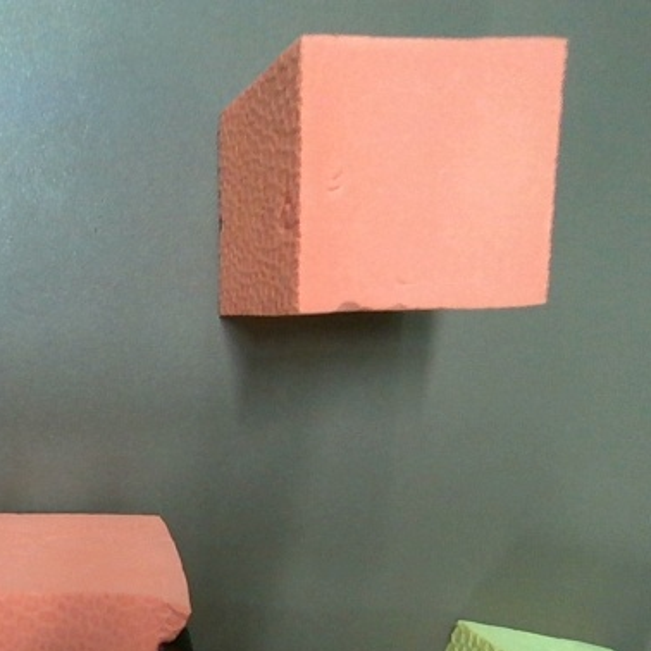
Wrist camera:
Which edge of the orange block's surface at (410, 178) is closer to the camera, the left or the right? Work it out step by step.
Normal (right, down, forward): x=0.41, y=0.03, z=-0.91
Result: Left.
